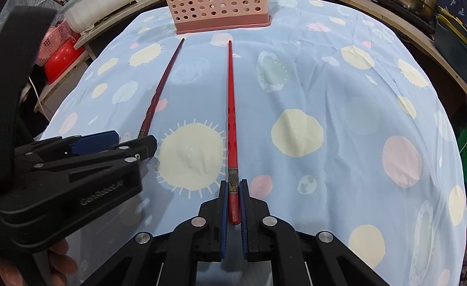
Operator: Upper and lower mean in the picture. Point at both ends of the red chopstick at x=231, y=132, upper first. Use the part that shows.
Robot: x=229, y=40 and x=234, y=224
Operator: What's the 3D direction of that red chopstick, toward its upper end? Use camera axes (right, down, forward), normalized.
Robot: x=-0.03, y=-0.84, z=0.54
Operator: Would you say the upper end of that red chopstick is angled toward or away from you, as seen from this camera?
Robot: Away.
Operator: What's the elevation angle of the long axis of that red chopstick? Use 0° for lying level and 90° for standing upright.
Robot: 2°.
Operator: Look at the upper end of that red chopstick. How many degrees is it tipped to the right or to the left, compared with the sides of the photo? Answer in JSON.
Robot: {"direction": "left", "degrees": 1}
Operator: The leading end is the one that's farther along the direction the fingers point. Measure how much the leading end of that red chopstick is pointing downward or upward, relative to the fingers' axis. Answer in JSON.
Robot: {"direction": "up", "degrees": 42}
